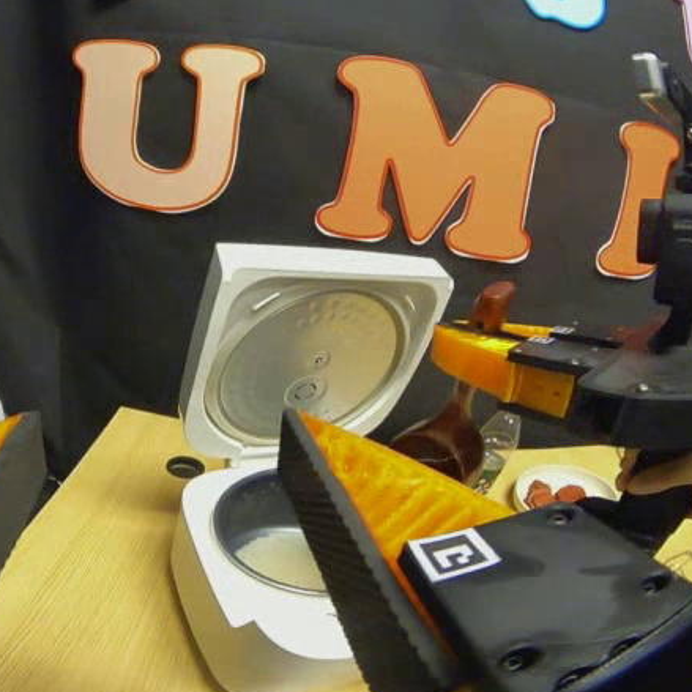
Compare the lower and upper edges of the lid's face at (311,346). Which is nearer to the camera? The upper edge
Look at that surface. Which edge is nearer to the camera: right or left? The left edge
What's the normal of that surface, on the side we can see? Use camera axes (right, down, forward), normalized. (0.44, 0.59, -0.68)
